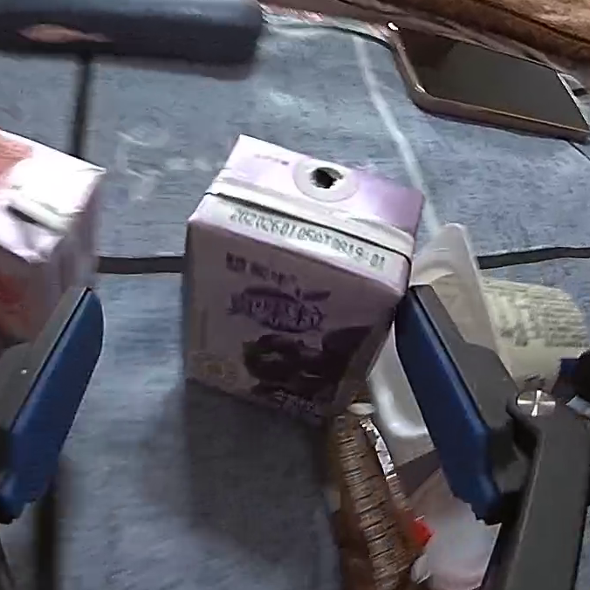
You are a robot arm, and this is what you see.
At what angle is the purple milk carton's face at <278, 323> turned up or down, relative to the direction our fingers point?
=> Down by 20 deg
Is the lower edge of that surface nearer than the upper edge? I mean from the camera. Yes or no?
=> No
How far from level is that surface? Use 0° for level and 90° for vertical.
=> 85 deg
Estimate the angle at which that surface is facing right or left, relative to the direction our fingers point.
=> Left by 17 deg
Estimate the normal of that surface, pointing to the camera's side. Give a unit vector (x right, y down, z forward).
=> x=-0.21, y=0.73, z=-0.65
